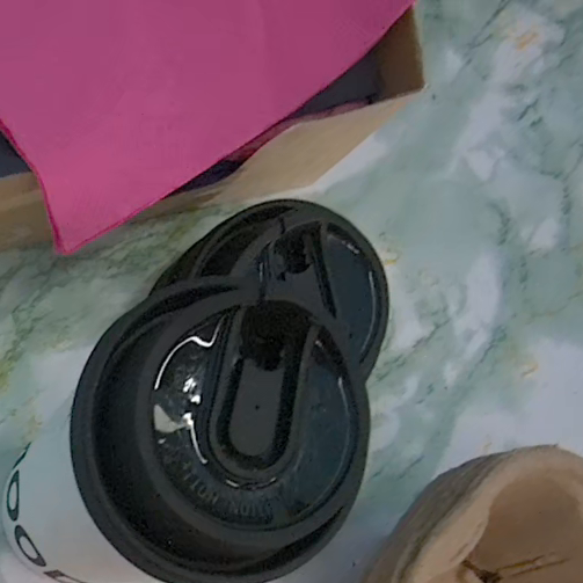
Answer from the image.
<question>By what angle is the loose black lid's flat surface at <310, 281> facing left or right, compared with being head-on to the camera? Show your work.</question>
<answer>Normal (right, down, forward): x=0.62, y=-0.26, z=-0.74
Result: 41° right.</answer>
